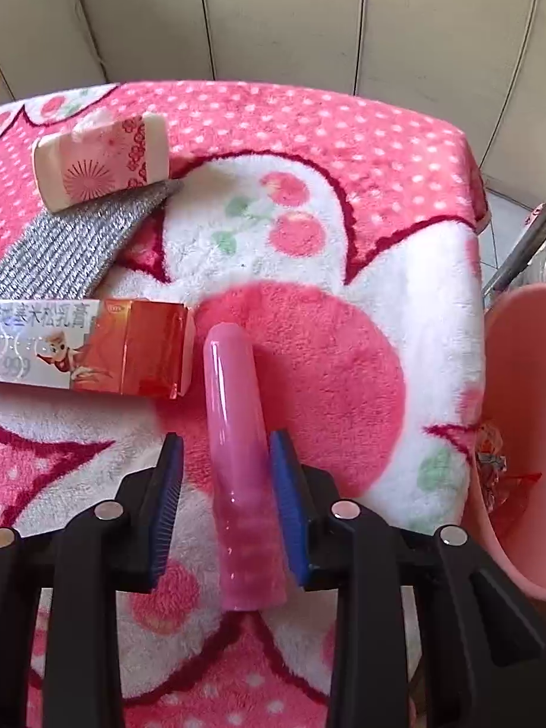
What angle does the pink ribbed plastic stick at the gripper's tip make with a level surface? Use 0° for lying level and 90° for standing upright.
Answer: 5°
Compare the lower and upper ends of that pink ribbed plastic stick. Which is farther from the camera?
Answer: upper
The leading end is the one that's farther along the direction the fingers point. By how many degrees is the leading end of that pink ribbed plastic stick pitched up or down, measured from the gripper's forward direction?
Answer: up by 45°
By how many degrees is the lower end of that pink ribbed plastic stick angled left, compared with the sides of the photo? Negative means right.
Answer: -5
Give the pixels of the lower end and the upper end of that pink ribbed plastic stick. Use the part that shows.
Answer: column 253, row 610 and column 227, row 322
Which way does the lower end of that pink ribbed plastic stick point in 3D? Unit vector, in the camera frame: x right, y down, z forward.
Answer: [0.14, 0.88, -0.46]
